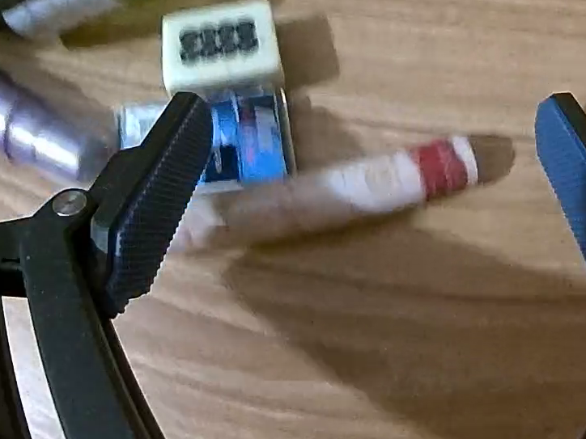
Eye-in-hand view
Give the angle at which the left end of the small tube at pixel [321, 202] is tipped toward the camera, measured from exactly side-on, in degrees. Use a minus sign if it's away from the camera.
-1
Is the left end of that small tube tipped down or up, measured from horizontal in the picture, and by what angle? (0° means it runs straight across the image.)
14° down
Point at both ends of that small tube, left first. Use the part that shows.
[164, 234] and [475, 156]
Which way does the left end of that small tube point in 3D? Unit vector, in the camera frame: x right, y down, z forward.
(-0.96, 0.25, 0.08)
